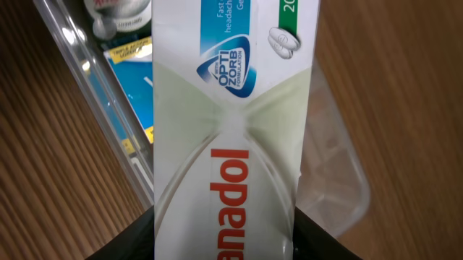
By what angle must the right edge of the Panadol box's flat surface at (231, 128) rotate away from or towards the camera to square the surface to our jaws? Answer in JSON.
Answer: {"turn": "none", "degrees": 0}
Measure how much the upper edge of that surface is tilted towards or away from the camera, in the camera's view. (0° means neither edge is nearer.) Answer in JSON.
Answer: {"direction": "towards", "degrees": 5}
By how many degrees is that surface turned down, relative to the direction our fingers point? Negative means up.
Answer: -19
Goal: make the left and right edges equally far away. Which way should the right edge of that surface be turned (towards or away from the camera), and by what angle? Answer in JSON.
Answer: {"turn": "none", "degrees": 0}
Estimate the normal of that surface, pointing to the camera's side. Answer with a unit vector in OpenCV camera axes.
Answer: [0.00, 0.10, -1.00]
